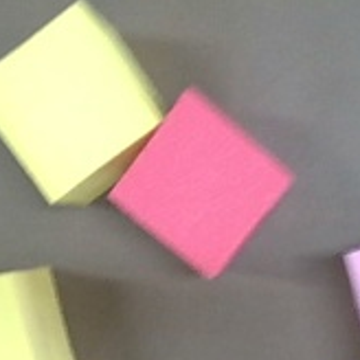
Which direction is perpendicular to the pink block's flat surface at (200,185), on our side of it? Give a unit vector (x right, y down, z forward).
x=-0.18, y=-0.04, z=-0.98
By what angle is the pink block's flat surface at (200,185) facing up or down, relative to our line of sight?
2 degrees up.
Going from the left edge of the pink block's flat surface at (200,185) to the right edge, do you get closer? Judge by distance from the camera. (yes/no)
Yes.
